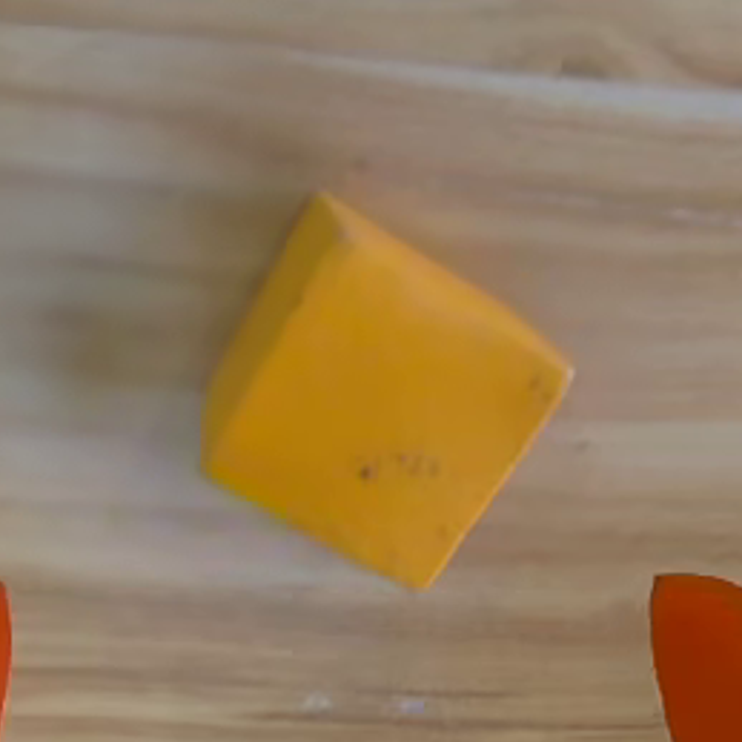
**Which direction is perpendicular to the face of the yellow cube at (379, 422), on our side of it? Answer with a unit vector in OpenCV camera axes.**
(0.11, 0.27, -0.96)

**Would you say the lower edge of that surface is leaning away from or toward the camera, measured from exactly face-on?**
away

